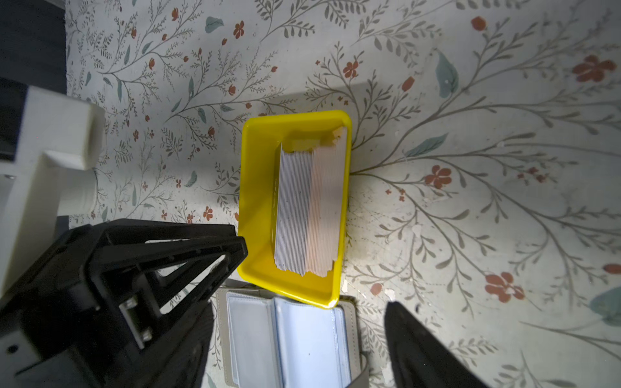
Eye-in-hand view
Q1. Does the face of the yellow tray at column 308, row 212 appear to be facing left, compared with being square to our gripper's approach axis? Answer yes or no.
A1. Yes.

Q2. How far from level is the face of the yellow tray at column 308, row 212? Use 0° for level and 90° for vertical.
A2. 0 degrees.

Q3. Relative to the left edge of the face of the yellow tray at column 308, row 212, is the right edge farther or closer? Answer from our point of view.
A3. Closer.

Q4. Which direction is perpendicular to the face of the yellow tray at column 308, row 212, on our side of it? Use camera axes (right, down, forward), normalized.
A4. [-0.42, 0.03, -0.90]

